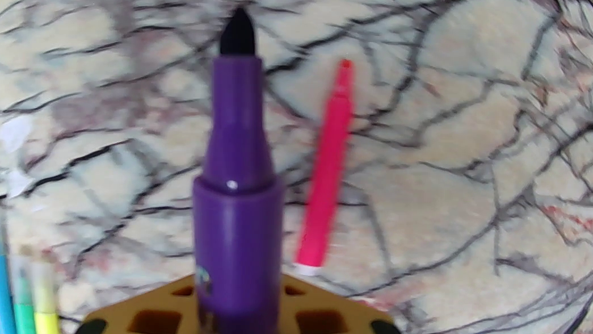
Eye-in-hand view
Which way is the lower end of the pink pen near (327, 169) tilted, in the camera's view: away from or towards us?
Towards
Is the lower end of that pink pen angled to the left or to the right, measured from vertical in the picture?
Left
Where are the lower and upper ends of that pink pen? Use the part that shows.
(305, 275) and (344, 59)
